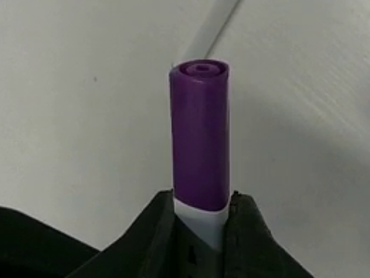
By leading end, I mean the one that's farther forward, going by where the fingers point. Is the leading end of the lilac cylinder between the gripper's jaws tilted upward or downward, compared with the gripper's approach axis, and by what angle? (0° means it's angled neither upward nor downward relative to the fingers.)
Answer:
71 degrees upward
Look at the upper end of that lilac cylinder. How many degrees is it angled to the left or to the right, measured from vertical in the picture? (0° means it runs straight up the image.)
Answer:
1 degree to the left
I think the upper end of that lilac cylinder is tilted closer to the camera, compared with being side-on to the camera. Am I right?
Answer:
yes
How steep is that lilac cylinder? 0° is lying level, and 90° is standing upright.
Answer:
12 degrees
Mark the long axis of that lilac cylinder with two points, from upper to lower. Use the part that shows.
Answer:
(199, 60) and (201, 210)
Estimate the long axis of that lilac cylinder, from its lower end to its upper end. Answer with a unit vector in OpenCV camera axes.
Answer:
(-0.02, -0.86, -0.51)
